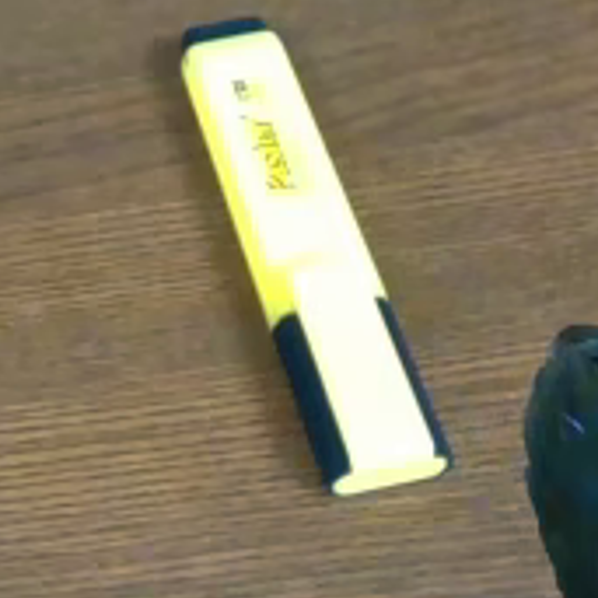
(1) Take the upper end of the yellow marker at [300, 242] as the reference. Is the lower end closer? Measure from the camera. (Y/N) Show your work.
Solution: Ends: lower [395, 487]; upper [215, 22]
Axis, upper to lower (right, down, forward): x=0.29, y=0.84, z=-0.47
Result: Y
